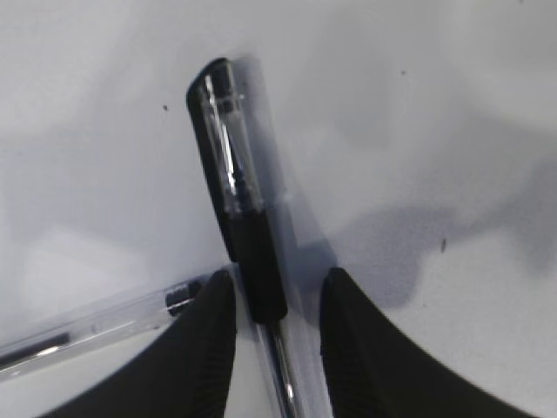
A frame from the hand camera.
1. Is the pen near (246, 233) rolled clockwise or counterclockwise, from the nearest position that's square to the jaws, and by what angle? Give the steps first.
Ends: upper (202, 62); lower (293, 417)
Axis, lower to upper (right, down, forward): [-0.22, -0.93, -0.30]
Fingers: [-0.02, -0.45, 0.89]
Result: CCW by 13 deg
